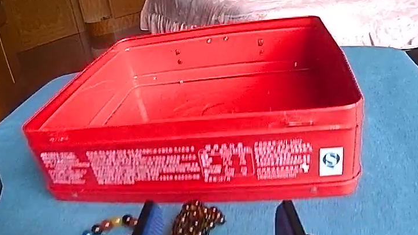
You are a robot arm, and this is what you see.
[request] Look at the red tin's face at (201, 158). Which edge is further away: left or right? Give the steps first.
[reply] Normal (right, down, forward): x=-0.15, y=0.48, z=-0.86
Result: left
